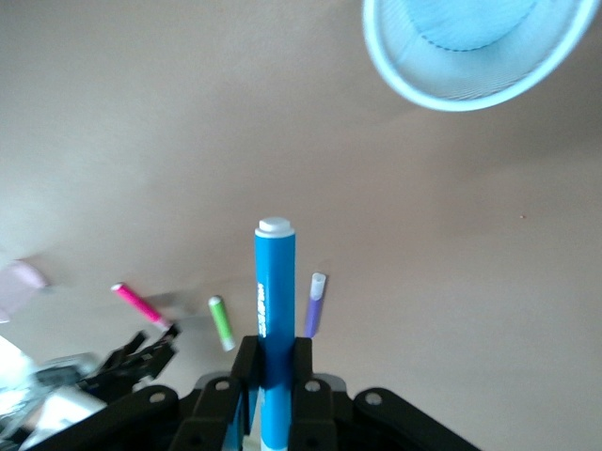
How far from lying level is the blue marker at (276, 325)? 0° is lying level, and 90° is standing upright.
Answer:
26 degrees
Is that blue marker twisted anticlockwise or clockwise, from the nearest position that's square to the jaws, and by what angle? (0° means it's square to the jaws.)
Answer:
clockwise by 1 degree
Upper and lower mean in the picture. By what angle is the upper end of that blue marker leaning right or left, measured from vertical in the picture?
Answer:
0 degrees
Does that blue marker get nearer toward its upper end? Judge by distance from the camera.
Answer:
yep
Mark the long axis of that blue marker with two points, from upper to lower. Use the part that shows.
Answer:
(275, 217) and (276, 450)
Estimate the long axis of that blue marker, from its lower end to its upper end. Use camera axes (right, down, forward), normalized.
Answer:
[0.01, -0.98, -0.21]
